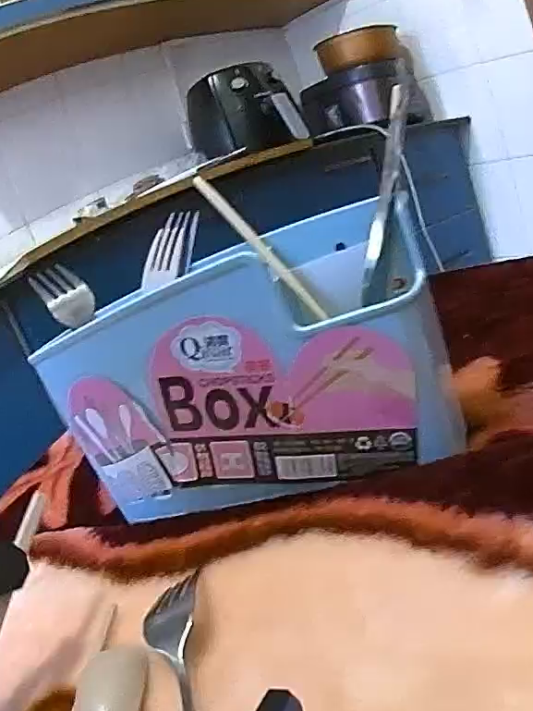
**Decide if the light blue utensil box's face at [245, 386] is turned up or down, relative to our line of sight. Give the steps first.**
Normal (right, down, forward): x=-0.32, y=0.38, z=-0.87
Result: Down.

